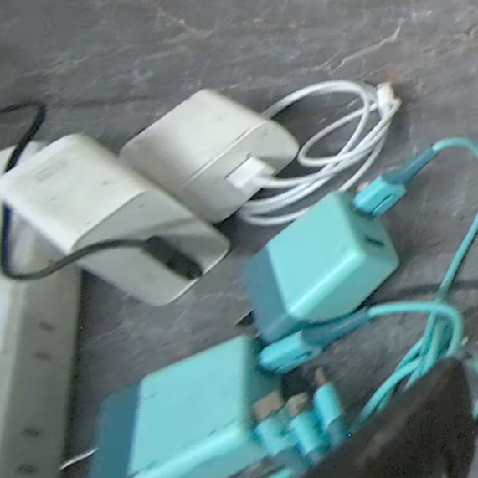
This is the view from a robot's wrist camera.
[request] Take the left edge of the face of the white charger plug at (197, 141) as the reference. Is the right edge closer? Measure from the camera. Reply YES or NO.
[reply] YES
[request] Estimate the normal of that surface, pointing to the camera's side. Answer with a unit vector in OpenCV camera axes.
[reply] (-0.62, -0.51, -0.59)
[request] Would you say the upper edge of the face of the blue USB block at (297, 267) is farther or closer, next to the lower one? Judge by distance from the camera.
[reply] Farther
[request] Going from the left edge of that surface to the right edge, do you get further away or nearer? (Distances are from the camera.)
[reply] Nearer
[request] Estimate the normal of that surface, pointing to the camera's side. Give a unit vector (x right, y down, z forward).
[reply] (-0.73, -0.32, -0.60)
